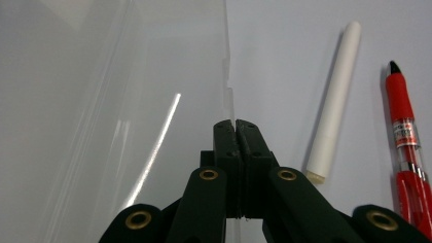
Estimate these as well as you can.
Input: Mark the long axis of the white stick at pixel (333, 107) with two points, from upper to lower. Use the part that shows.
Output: (354, 22) and (314, 183)
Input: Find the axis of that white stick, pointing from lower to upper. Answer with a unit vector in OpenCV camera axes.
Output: (0.41, -0.81, 0.42)
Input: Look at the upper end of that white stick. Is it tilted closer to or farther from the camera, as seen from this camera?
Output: Farther from the camera.
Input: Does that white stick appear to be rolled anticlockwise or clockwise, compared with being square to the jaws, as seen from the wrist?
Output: Clockwise.
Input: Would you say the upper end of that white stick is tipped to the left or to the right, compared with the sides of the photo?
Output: To the right.
